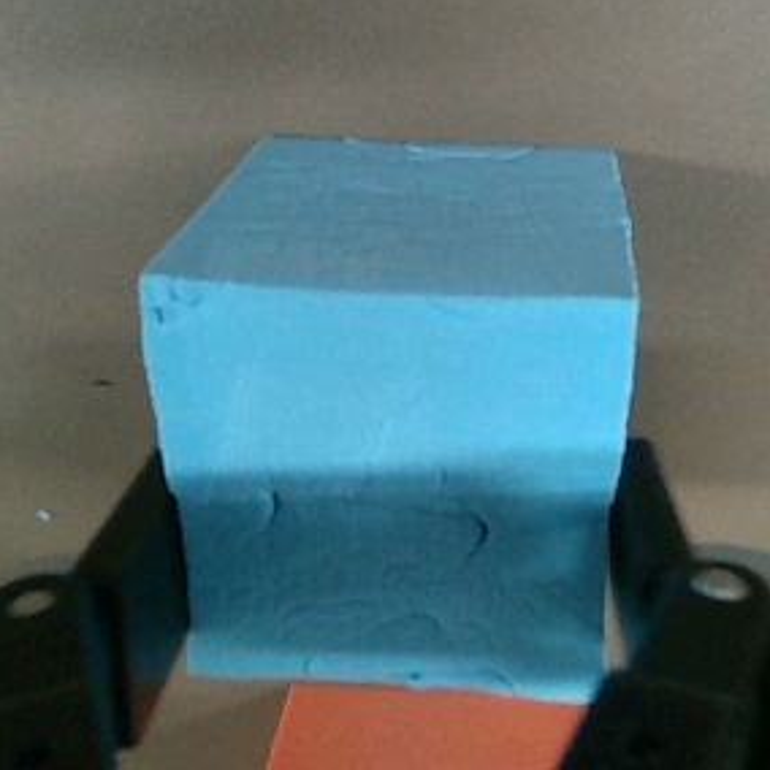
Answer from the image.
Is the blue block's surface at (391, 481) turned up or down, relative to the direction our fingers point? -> down
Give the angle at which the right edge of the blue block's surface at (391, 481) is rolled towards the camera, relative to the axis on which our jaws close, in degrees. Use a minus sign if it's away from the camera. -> 4
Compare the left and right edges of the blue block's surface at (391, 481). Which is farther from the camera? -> left
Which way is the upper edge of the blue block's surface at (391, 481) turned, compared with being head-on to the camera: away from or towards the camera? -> towards
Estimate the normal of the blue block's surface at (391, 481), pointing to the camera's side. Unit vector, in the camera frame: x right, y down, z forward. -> (-0.13, 0.55, -0.83)
